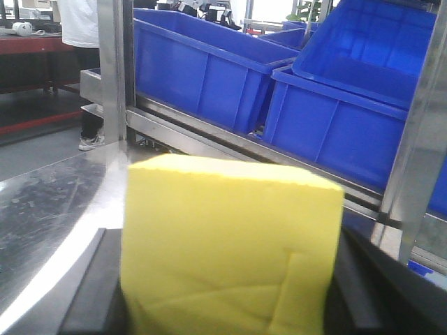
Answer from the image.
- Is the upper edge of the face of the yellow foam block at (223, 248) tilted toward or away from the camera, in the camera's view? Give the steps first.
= Normal (right, down, forward): x=-0.04, y=0.18, z=-0.98
Result: Toward the camera.
